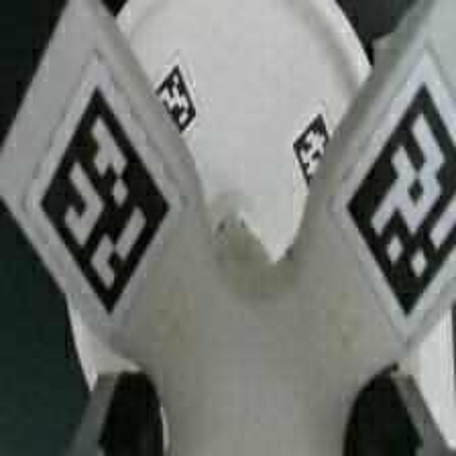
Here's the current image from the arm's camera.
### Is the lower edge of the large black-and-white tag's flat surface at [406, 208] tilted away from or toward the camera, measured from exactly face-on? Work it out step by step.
Normal (right, down, forward): (-0.04, 0.34, -0.94)
Result: away

